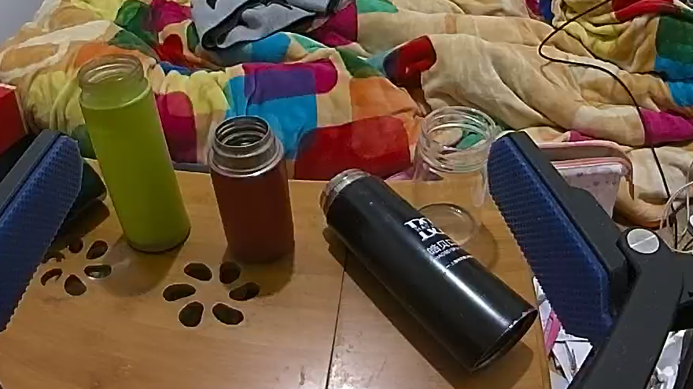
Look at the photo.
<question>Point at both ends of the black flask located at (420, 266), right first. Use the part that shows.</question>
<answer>(510, 348) and (331, 179)</answer>
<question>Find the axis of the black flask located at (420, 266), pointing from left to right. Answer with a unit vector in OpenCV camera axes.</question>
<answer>[0.54, 0.56, -0.62]</answer>
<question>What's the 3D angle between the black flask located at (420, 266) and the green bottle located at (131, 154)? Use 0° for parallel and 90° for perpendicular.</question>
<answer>88 deg</answer>
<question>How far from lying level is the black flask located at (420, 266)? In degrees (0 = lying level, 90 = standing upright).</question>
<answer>0 deg</answer>
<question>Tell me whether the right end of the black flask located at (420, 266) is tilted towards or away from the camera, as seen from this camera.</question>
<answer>towards the camera</answer>
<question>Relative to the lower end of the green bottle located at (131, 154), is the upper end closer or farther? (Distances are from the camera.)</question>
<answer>closer</answer>
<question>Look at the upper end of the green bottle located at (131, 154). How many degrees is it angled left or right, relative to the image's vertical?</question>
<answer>15 deg left</answer>
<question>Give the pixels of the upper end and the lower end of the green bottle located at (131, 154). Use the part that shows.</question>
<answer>(108, 55) and (160, 251)</answer>
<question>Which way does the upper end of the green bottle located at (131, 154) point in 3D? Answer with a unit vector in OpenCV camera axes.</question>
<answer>[-0.01, -0.77, -0.64]</answer>
